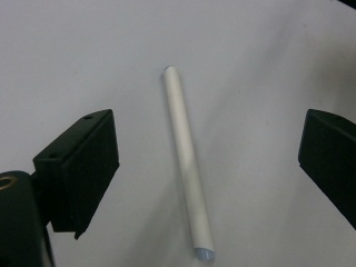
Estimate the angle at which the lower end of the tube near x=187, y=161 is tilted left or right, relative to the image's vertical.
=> Right by 11°
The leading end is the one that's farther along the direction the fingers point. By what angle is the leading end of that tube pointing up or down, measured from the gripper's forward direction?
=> Up by 53°
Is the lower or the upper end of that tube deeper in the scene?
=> Upper
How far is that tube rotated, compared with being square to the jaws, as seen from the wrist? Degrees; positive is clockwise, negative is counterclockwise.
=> -13
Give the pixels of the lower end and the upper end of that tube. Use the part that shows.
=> x=206, y=262 and x=169, y=67
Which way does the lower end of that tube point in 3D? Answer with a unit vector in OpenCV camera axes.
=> x=0.17, y=0.93, z=-0.34
